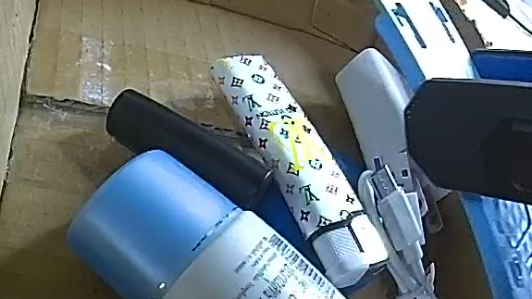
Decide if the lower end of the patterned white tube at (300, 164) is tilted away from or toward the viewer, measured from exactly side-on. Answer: toward
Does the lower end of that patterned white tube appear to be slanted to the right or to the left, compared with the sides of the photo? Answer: right
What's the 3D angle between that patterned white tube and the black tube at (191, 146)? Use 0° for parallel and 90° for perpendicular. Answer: 32 degrees
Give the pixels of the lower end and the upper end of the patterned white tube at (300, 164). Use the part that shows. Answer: (365, 281) and (223, 54)
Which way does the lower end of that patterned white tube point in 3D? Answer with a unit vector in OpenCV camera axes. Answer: [0.49, 0.74, -0.47]
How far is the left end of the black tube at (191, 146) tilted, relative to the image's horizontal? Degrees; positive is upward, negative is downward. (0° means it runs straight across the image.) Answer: 29
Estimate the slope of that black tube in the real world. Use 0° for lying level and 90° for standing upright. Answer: 11 degrees
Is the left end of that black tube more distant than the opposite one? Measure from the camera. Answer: yep
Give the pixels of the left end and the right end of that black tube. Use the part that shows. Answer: (111, 104) and (267, 191)
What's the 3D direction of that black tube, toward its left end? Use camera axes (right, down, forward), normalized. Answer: [-0.87, -0.45, 0.19]
